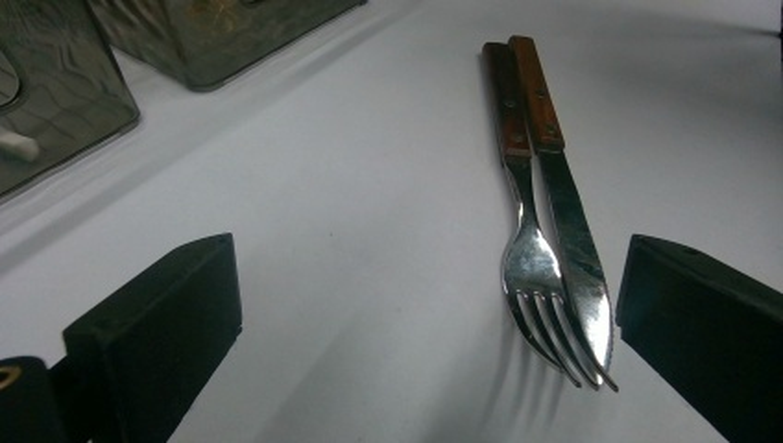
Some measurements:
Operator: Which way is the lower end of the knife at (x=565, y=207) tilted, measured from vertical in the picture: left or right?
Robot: right
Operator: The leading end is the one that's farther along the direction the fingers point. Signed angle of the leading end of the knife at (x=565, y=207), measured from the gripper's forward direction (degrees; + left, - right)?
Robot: -4
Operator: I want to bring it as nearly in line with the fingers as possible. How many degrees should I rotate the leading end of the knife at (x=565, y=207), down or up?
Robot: turn it 37° down
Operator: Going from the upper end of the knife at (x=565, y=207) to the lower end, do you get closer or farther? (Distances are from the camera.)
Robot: closer
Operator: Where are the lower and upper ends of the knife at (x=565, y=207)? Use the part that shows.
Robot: (x=609, y=388) and (x=521, y=34)
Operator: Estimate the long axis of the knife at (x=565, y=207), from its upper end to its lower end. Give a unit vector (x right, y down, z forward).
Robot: [-0.06, 0.81, -0.58]
